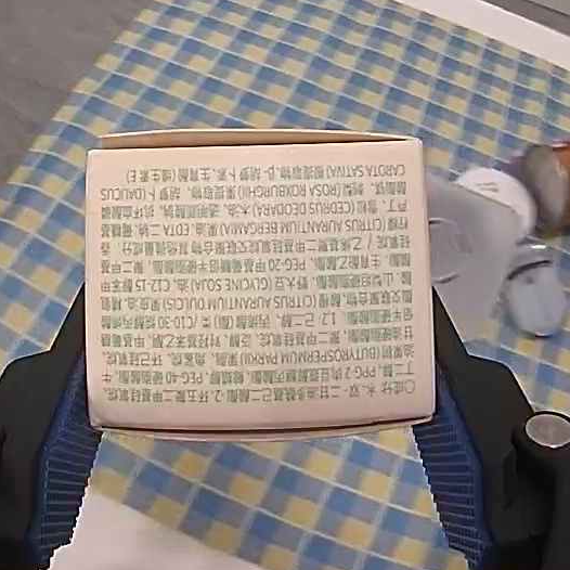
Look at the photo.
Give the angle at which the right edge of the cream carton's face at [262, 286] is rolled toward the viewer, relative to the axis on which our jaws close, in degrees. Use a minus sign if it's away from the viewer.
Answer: 0
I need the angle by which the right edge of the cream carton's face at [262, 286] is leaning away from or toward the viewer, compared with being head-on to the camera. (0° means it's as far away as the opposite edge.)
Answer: away from the viewer by 2°
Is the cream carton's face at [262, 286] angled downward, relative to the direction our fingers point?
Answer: no
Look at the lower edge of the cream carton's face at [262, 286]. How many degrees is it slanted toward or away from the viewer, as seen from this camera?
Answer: toward the viewer by 2°
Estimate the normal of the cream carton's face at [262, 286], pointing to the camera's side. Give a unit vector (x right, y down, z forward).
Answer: [0.06, -0.04, -1.00]
